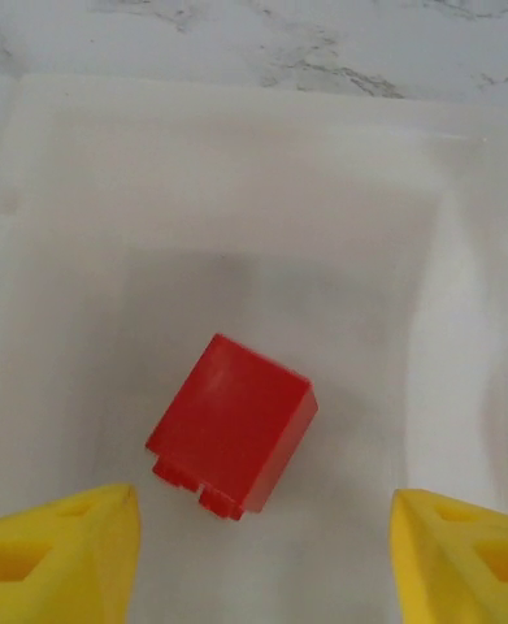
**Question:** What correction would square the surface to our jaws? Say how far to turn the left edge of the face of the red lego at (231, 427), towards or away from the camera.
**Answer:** Turn it away from the camera by 2 degrees.

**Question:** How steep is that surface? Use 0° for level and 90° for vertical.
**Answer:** 0 degrees.

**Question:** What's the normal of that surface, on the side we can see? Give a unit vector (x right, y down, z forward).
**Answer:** [0.00, -0.31, -0.95]

